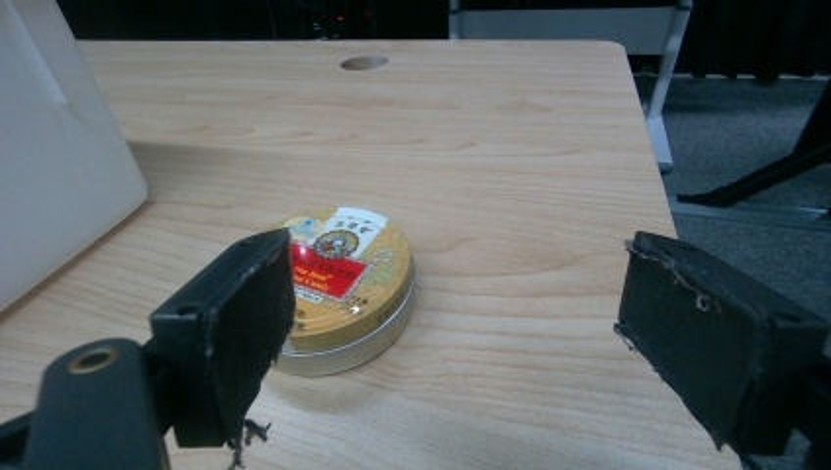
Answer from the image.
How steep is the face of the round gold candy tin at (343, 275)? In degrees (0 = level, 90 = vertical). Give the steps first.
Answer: Normal (right, down, forward): (-0.06, -0.77, -0.63)
Up: (-0.07, -0.78, -0.62)
Result: 1°
